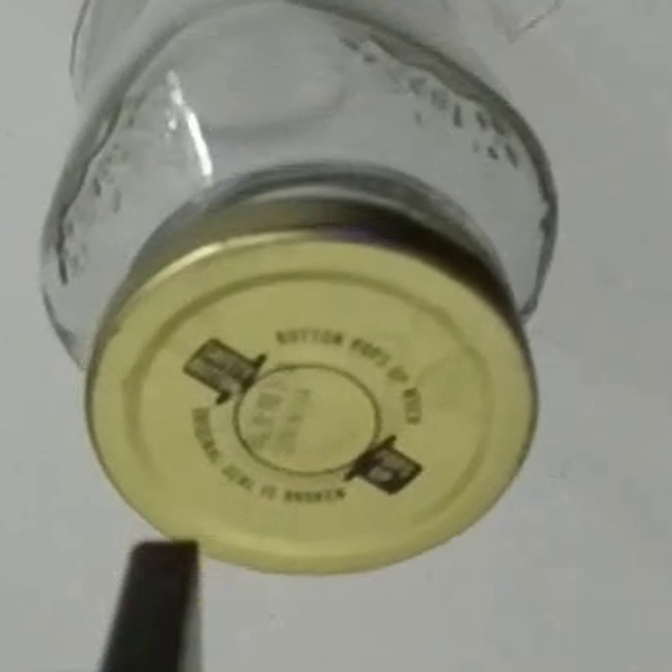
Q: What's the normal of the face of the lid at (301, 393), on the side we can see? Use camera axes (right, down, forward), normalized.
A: (0.04, 0.55, -0.83)
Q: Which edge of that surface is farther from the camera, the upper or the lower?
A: Lower.
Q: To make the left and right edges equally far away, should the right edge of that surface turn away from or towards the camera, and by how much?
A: Turn it 1 deg towards the camera.
